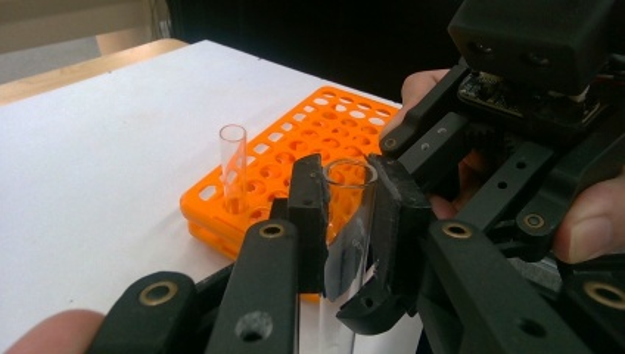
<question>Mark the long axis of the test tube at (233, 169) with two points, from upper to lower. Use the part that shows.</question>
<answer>(232, 124) and (235, 213)</answer>
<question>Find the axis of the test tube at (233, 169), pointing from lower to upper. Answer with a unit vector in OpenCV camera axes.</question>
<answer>[0.15, -0.68, -0.72]</answer>
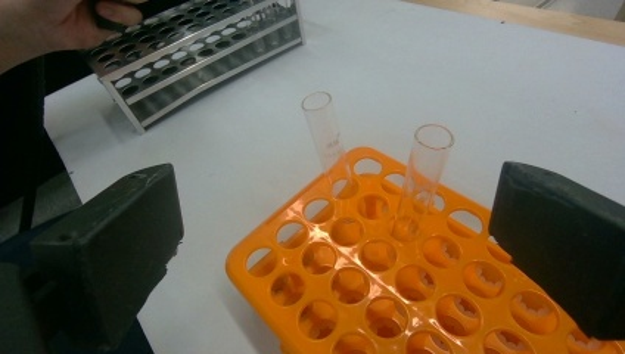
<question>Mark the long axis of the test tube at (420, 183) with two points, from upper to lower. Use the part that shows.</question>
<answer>(440, 125) and (401, 240)</answer>
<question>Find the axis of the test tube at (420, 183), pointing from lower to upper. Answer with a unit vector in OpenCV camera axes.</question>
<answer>[-0.07, -0.60, -0.80]</answer>
